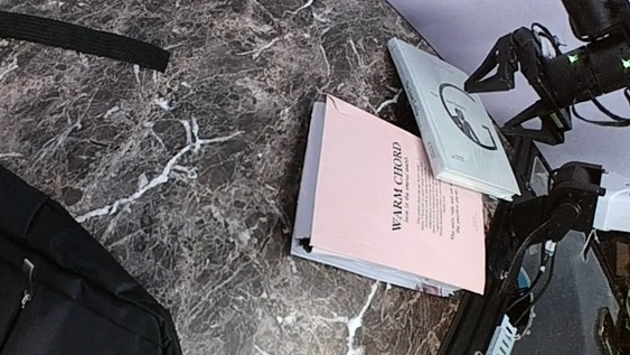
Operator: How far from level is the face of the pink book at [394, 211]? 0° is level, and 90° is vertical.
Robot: 5°
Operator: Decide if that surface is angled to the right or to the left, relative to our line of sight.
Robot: to the right
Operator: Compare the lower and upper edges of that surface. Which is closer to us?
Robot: the lower edge
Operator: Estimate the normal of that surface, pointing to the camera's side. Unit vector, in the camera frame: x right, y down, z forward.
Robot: [0.46, -0.40, -0.79]
